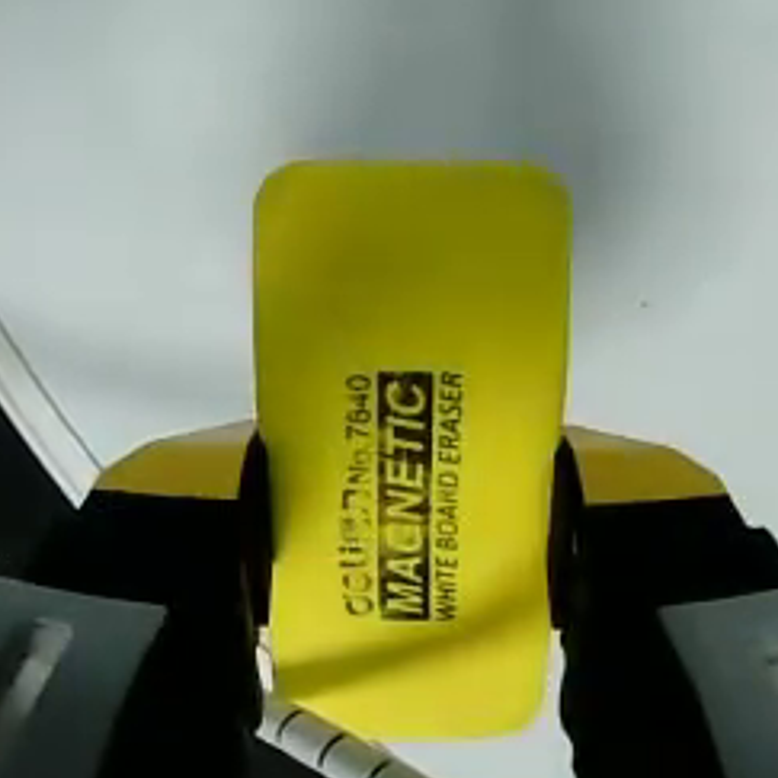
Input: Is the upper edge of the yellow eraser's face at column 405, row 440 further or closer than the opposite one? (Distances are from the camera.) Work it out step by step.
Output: Normal (right, down, forward): x=-0.01, y=0.21, z=-0.98
Result: Closer.
